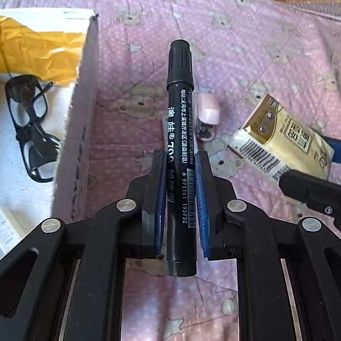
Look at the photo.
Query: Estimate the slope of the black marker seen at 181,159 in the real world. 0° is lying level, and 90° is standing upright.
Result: 8 degrees.
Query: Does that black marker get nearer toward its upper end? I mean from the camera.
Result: Nope.
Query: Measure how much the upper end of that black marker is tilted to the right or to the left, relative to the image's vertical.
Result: Left by 1 degree.
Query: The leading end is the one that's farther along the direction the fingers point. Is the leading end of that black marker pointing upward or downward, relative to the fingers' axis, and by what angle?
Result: Up by 44 degrees.
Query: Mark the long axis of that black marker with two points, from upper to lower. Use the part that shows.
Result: 179,40 and 182,276
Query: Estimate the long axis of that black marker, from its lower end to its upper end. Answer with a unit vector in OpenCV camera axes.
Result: (0.01, -0.97, 0.22)
